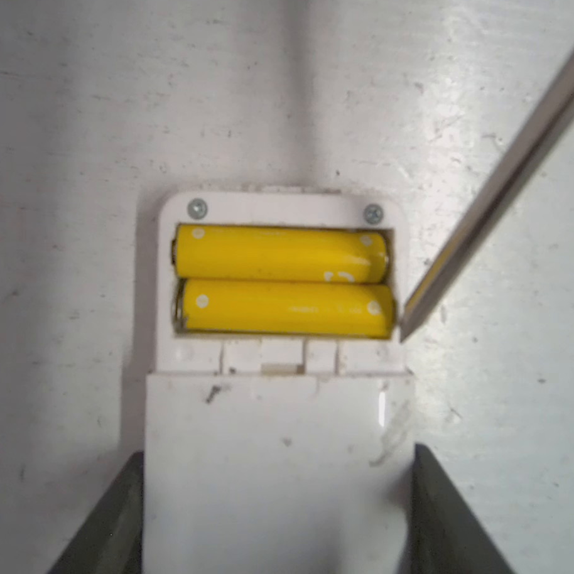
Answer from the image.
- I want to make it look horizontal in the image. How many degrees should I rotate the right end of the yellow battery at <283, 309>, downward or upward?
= Turn it 2 degrees upward
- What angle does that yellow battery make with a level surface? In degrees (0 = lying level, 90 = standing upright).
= 3 degrees
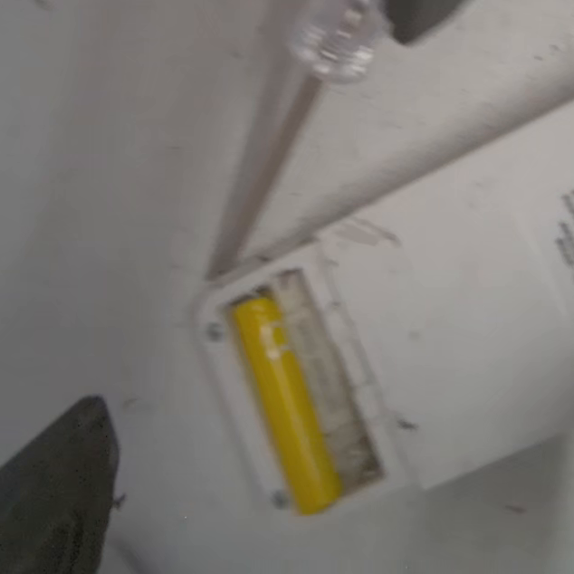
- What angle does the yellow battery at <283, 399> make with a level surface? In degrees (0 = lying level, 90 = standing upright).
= 2 degrees
